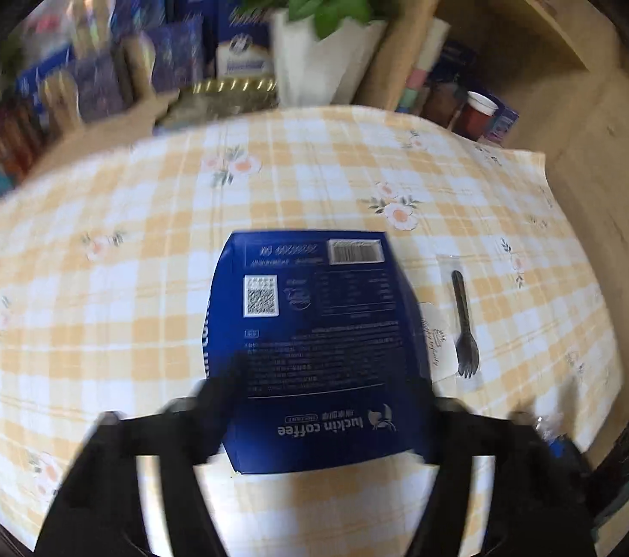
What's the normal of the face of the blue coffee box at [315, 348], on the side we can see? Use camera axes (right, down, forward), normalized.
x=0.13, y=-0.47, z=-0.87
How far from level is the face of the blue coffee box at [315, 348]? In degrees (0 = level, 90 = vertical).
2 degrees
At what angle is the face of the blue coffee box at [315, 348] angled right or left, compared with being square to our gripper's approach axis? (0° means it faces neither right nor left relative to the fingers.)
9 degrees right
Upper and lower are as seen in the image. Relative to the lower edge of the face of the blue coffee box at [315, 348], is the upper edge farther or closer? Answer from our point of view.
farther
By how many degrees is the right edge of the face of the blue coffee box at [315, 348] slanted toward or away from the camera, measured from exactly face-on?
8 degrees away from the camera
